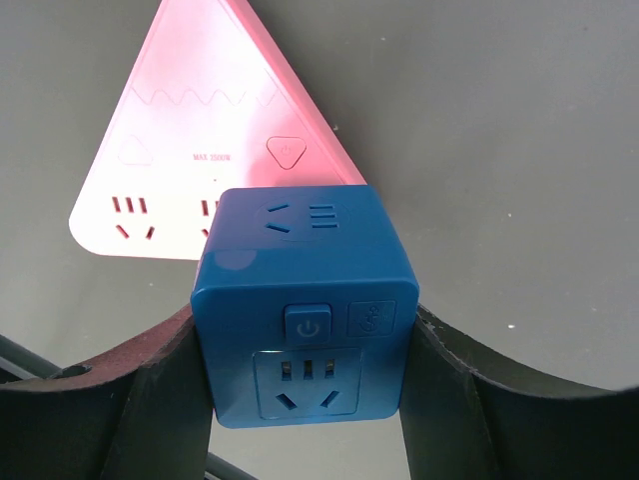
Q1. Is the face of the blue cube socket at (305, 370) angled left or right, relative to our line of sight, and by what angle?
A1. 4 degrees right

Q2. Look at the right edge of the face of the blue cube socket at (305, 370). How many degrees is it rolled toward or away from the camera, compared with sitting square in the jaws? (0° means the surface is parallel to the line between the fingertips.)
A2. 4 degrees away from the camera

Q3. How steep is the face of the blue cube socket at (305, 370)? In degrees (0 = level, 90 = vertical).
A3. 13 degrees

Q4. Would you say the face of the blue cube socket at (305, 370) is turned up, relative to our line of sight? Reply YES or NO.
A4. NO

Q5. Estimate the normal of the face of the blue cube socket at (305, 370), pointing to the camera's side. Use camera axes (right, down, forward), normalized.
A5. [0.07, 0.49, -0.87]

